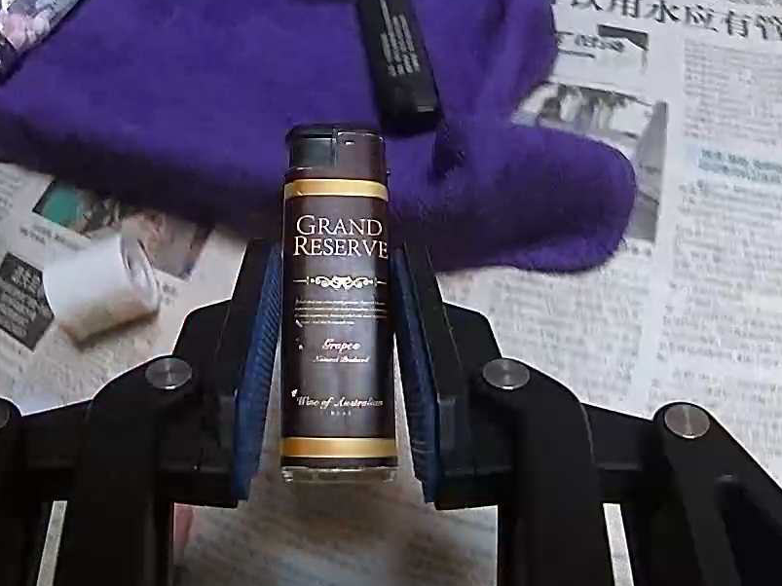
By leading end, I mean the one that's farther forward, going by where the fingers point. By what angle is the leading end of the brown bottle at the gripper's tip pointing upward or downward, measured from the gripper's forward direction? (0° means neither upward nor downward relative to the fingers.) up by 49°
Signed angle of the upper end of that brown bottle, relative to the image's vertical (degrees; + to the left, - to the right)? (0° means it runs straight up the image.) 3
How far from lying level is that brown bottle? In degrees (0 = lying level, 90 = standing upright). 14°
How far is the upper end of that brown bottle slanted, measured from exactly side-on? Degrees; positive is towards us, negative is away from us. -8
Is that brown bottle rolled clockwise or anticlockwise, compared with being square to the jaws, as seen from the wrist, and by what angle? anticlockwise by 4°
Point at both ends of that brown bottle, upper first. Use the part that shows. (328, 124) and (346, 479)
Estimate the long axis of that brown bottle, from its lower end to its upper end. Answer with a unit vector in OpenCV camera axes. x=-0.08, y=-0.99, z=0.14
